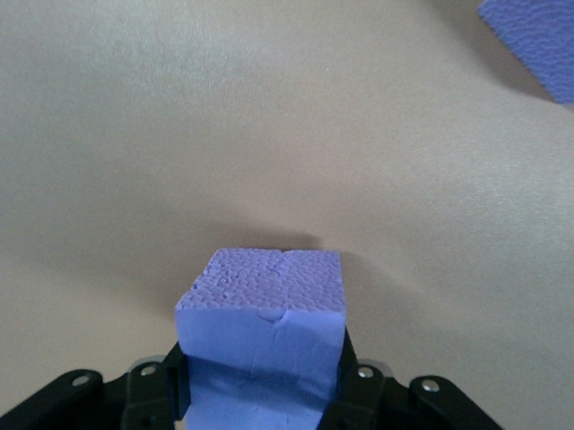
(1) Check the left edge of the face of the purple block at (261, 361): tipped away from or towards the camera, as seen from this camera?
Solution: away
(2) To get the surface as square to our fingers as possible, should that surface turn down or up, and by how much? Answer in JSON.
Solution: {"turn": "up", "degrees": 9}
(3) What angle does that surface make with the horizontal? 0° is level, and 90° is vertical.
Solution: 2°
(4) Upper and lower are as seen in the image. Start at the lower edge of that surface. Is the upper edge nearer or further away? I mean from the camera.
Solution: nearer
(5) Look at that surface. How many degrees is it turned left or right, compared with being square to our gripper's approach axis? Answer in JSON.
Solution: {"direction": "left", "degrees": 5}
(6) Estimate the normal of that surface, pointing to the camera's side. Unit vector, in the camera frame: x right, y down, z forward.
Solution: x=-0.09, y=0.23, z=-0.97
